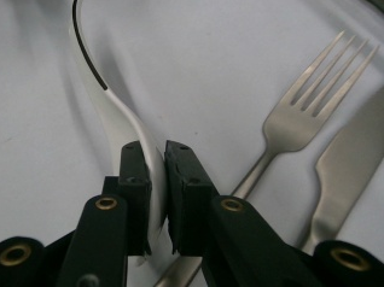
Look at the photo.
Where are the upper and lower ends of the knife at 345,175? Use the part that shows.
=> 381,88 and 313,255
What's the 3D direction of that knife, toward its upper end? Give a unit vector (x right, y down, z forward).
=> [0.47, -0.80, 0.37]
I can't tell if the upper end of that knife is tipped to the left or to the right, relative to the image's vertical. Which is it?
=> right
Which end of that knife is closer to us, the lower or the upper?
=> lower
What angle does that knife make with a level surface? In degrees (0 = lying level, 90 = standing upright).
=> 2°
